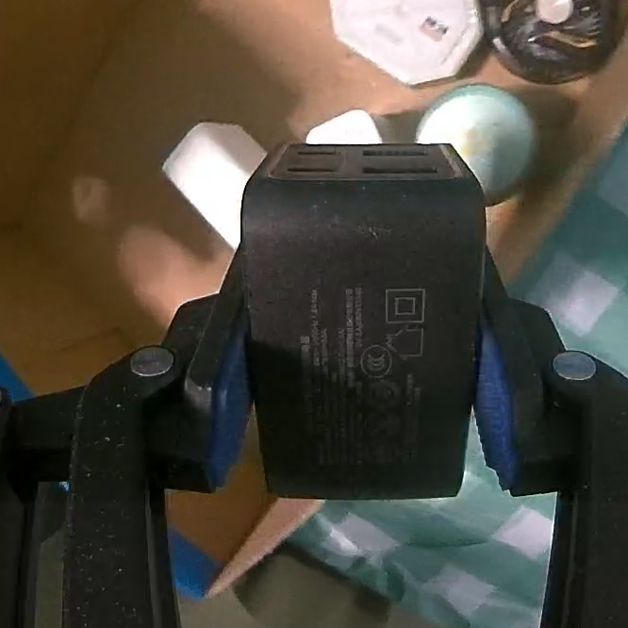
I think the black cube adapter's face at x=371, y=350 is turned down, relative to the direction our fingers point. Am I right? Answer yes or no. No
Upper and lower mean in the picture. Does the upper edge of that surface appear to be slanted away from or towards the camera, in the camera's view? Towards the camera
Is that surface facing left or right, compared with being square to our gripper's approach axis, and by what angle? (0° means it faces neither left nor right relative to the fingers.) Left by 2 degrees
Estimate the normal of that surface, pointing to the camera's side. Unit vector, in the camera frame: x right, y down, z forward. x=-0.11, y=0.42, z=-0.90
